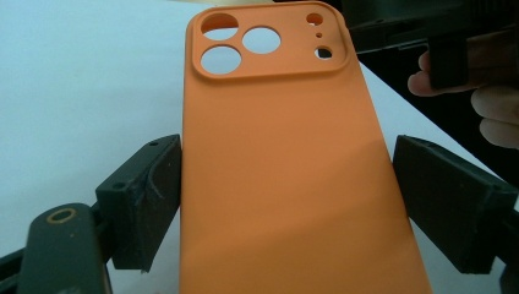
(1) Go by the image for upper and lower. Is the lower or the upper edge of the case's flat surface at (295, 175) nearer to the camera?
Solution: the lower edge
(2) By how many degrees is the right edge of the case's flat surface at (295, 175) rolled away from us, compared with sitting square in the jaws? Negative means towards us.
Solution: 0
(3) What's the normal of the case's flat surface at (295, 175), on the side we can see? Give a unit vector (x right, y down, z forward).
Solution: x=0.01, y=-0.38, z=-0.93
